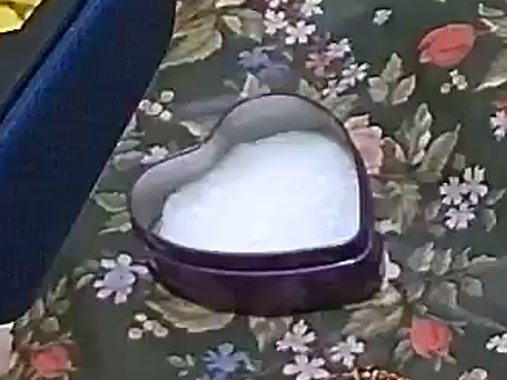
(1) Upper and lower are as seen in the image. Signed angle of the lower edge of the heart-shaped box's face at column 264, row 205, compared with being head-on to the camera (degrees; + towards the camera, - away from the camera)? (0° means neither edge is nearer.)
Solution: 44
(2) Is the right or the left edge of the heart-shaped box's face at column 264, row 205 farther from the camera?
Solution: Left
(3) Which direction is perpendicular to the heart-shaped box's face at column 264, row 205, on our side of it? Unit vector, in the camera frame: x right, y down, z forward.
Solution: x=-0.26, y=-0.68, z=-0.69
